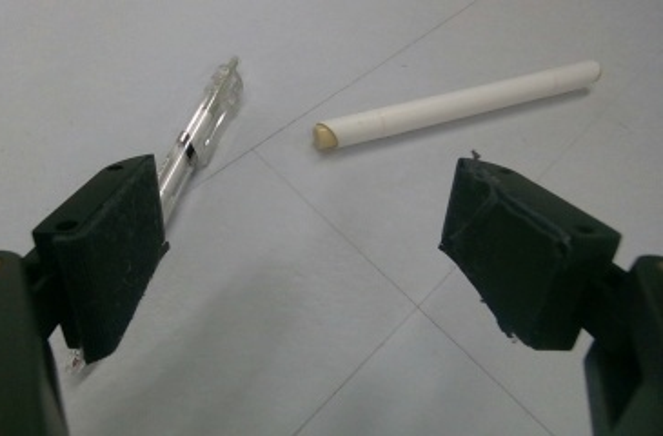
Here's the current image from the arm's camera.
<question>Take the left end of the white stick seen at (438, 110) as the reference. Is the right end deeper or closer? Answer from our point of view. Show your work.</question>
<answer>Ends: right (600, 72); left (314, 139)
Axis, left to right (right, down, forward): (0.92, -0.26, 0.30)
Result: deeper</answer>
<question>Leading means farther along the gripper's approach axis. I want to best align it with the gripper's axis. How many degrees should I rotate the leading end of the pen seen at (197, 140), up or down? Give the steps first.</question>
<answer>Ends: upper (242, 61); lower (153, 216)
Axis, lower to upper (right, down, forward): (0.22, -0.80, 0.56)
Fingers: (-0.13, -0.30, 0.94)
Result: turn it down by 39 deg</answer>
